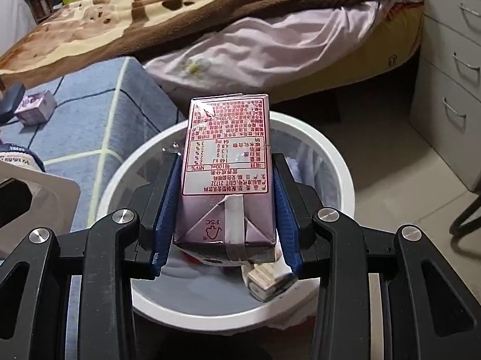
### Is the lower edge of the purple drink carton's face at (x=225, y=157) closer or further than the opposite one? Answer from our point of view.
closer

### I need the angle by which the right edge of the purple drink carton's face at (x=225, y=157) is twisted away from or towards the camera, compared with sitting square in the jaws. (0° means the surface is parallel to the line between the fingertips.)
8° towards

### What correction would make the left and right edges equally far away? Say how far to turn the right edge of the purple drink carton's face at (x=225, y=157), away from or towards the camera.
turn it 7° away from the camera

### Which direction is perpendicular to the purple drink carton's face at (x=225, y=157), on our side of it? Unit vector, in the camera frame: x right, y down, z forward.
(-0.07, -0.42, -0.91)

